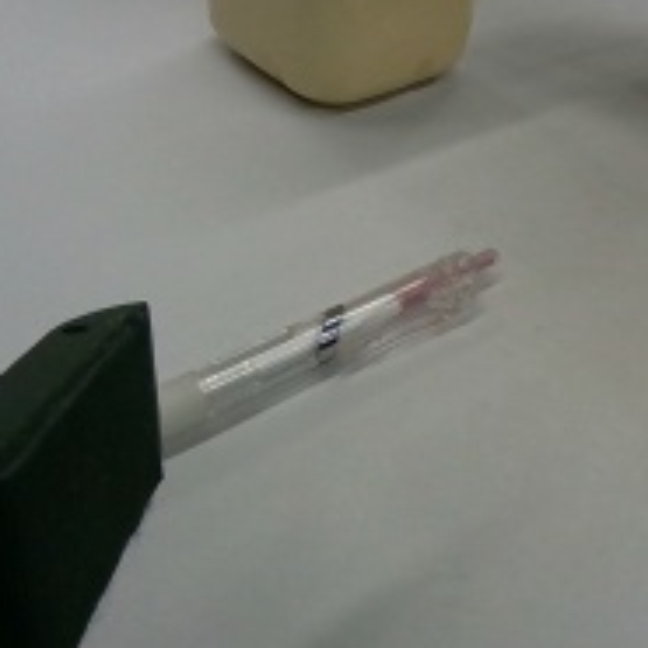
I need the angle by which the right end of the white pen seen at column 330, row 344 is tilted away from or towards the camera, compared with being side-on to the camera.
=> 27° away
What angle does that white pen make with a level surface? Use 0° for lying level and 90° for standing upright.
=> 1°
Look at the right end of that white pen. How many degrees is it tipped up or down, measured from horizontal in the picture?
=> 24° up
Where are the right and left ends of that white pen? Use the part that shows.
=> column 501, row 266 and column 151, row 425
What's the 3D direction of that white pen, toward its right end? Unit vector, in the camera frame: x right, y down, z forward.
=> x=0.83, y=-0.36, z=0.44
